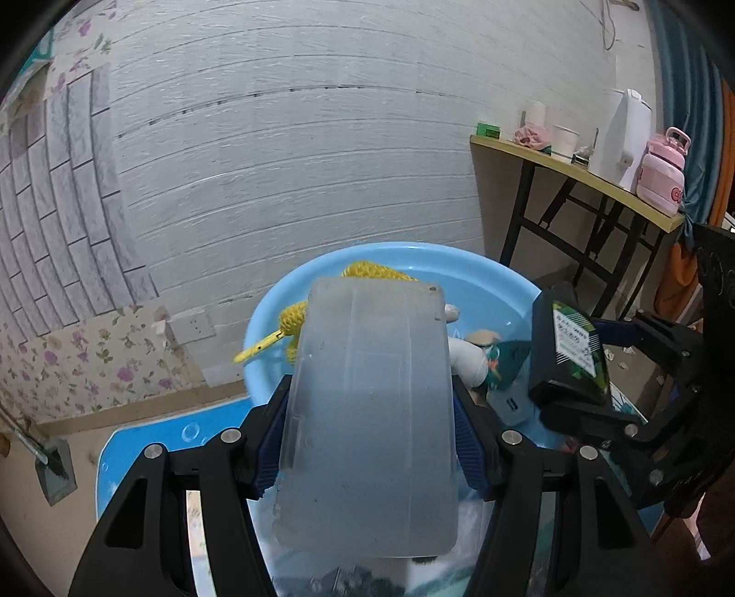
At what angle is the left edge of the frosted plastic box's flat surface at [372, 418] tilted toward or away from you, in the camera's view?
Toward me by 8 degrees.
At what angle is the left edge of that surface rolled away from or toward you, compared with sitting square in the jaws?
Toward me by 6 degrees.
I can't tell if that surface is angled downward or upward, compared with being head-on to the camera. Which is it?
Upward.
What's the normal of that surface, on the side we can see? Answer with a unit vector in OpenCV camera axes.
(0.12, -0.67, -0.73)
